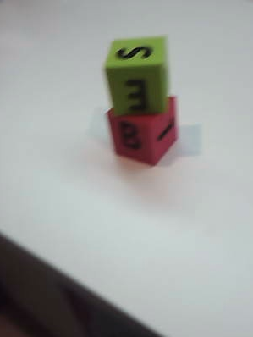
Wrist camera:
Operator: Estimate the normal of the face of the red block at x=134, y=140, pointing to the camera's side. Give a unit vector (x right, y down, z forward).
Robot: x=-0.52, y=0.61, z=-0.59
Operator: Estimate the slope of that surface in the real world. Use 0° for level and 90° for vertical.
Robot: 89°
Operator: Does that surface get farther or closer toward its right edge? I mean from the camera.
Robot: Closer
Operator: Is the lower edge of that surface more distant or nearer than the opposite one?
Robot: More distant
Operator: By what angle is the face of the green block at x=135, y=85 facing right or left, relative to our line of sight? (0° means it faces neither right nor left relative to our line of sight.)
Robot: Left by 6°
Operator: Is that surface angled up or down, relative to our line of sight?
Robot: Down
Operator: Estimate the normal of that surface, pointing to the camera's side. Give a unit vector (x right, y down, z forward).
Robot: x=-0.10, y=0.72, z=-0.69
